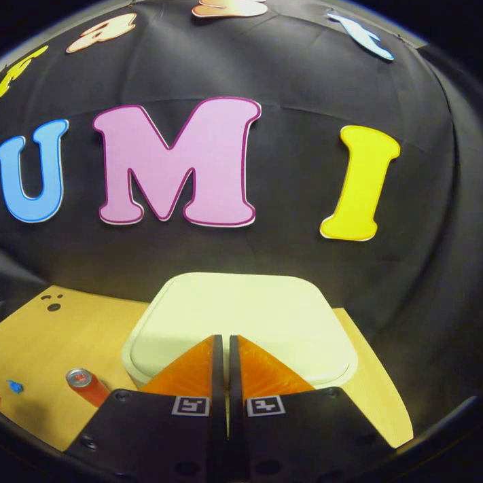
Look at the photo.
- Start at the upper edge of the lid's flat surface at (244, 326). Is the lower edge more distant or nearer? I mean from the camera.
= Nearer
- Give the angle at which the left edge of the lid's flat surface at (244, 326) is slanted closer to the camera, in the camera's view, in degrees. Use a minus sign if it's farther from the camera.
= 6
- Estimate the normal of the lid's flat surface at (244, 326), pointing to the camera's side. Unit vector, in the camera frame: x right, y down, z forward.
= x=0.05, y=-0.95, z=-0.31
